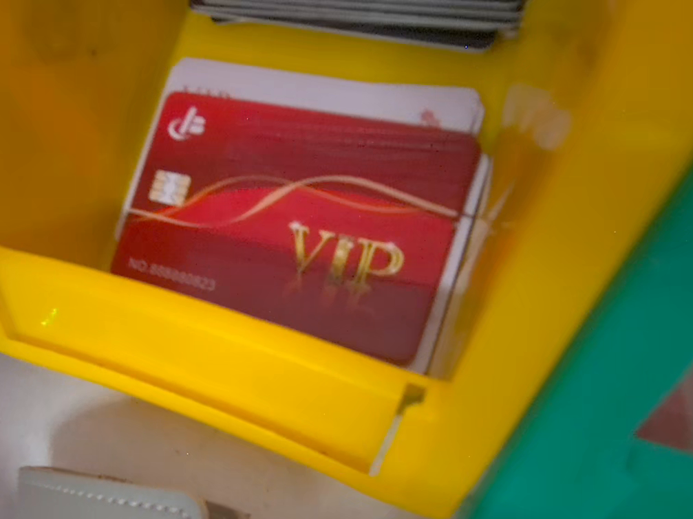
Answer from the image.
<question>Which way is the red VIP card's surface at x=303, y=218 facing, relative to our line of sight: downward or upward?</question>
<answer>Upward</answer>
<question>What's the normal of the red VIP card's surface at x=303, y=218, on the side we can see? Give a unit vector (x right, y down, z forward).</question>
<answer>(-0.03, -0.40, -0.91)</answer>
